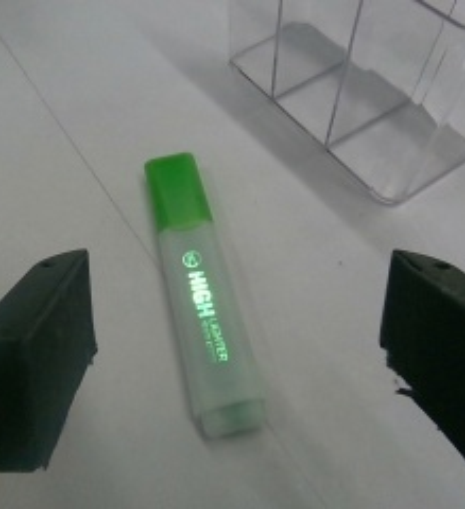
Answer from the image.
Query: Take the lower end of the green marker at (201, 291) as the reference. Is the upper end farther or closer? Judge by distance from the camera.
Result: Farther
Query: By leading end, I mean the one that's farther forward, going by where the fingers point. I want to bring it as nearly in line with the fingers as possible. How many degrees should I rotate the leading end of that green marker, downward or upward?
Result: Turn it 41 deg downward
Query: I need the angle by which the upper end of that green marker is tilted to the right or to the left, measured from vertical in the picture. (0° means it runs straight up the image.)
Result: 12 deg to the left
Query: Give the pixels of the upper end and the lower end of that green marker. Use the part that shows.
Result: (172, 155) and (231, 433)
